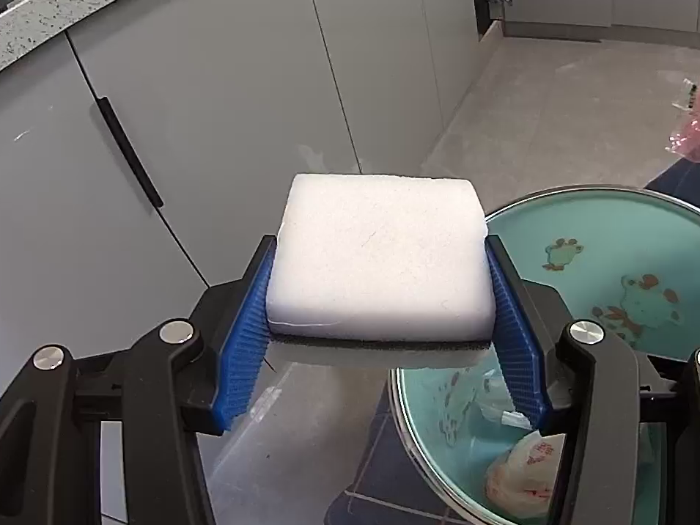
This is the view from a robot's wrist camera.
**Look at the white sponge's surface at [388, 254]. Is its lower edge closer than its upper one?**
Yes.

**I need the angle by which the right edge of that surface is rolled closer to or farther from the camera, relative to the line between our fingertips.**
1° farther from the camera.

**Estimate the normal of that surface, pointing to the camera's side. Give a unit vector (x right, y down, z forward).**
[-0.02, -0.65, -0.76]

